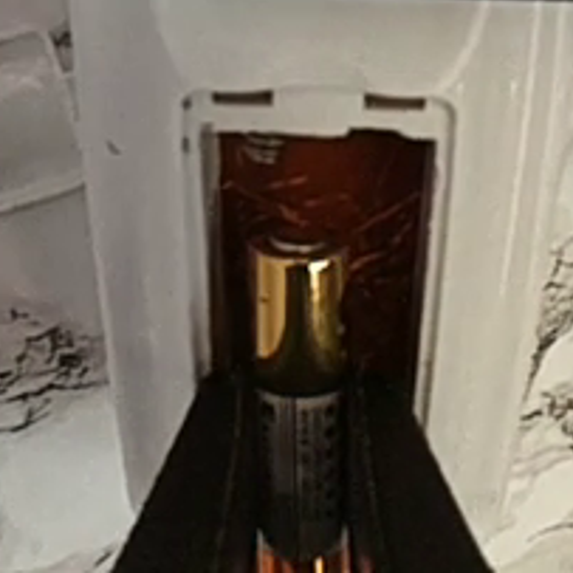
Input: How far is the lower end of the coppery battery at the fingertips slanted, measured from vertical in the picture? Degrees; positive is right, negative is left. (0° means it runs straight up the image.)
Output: 0
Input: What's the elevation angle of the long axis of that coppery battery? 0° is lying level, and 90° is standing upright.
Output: 3°
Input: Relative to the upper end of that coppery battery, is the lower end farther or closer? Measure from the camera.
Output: farther
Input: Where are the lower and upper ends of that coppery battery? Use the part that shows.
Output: column 301, row 568 and column 300, row 241
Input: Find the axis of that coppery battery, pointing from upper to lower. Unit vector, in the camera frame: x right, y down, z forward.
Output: (0.01, 0.95, 0.31)
